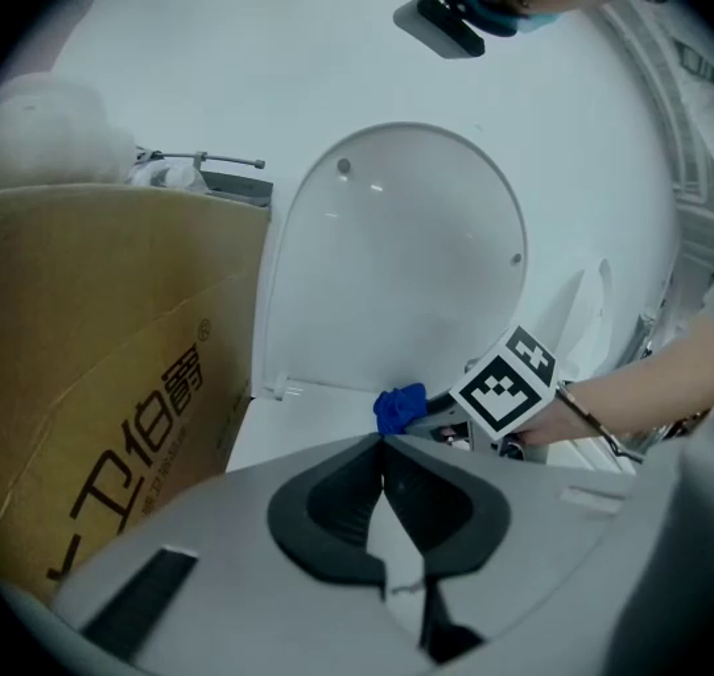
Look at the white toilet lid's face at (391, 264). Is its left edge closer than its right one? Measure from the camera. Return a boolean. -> true
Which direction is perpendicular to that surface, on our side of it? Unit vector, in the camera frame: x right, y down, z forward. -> [0.10, 0.43, -0.90]
